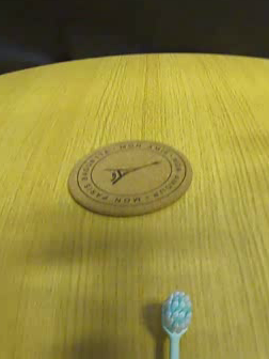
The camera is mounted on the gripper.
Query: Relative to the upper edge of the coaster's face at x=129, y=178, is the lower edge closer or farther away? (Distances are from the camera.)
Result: Closer
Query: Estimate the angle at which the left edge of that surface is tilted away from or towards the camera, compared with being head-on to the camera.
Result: Away from the camera by 7 deg
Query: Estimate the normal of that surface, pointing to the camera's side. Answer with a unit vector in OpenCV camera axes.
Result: (-0.06, -0.75, -0.65)
